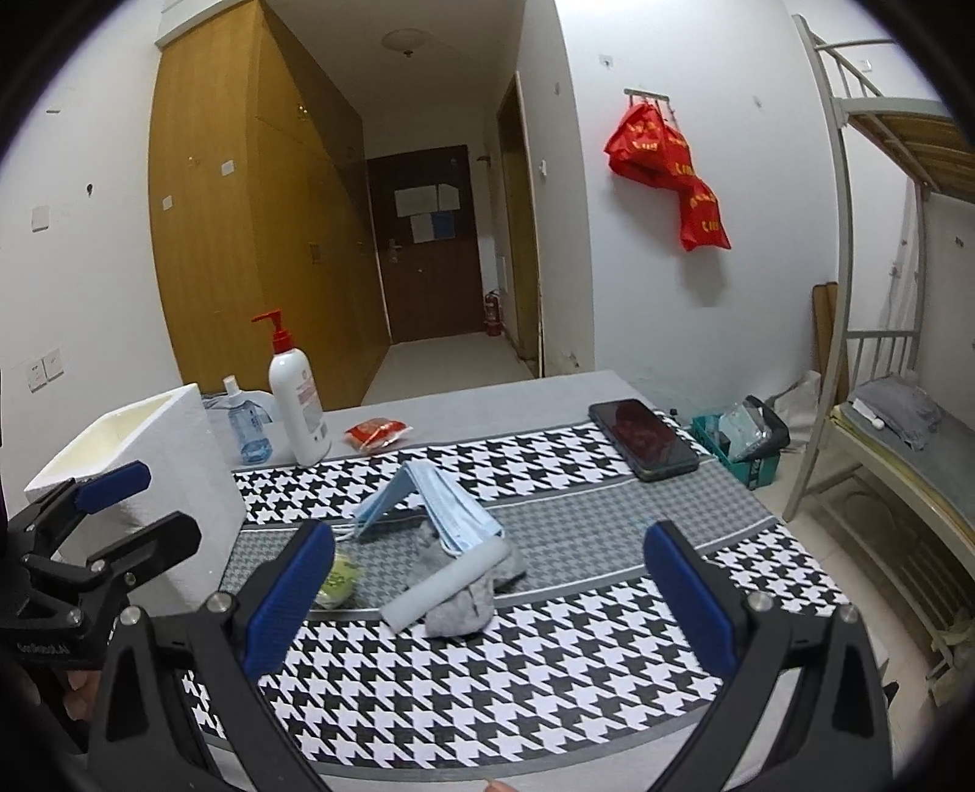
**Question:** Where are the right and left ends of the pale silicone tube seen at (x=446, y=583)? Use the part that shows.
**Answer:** (x=505, y=540) and (x=385, y=623)

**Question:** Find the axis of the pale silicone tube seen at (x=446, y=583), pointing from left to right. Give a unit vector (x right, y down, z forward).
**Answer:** (0.77, -0.42, 0.48)

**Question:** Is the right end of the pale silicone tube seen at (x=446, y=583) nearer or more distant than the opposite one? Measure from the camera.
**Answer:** More distant

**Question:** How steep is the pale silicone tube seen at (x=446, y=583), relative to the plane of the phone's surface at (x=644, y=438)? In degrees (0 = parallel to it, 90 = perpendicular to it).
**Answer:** 6°

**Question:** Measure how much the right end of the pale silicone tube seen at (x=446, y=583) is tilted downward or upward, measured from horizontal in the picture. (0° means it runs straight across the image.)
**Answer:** 35° upward

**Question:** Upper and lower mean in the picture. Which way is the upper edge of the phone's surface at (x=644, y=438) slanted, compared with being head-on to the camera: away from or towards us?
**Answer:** Away from us

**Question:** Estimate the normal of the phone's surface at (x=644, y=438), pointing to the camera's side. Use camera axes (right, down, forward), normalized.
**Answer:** (-0.11, -0.91, -0.41)

